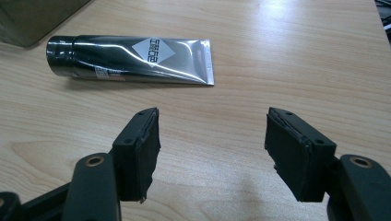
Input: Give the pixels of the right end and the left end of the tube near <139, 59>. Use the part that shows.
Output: <215, 63> and <46, 55>
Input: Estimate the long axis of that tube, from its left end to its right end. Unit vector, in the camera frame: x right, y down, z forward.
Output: (0.99, 0.02, 0.14)
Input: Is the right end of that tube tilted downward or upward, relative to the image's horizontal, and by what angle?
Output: 3 degrees down
